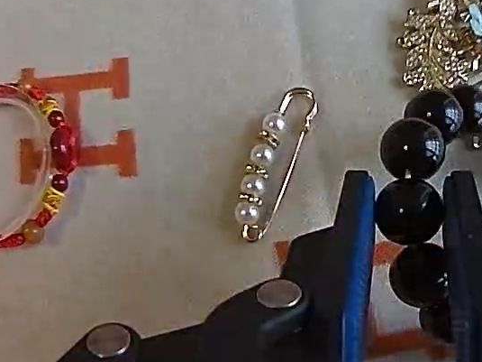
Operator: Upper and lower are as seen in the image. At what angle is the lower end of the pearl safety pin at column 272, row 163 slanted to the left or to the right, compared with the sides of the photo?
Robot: 22° left
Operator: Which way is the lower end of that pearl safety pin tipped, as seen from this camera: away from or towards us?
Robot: Towards
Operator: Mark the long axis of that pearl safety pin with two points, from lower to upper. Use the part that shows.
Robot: column 242, row 240 and column 303, row 86
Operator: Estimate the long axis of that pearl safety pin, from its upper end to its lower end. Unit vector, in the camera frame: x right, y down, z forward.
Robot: x=-0.38, y=0.89, z=-0.24
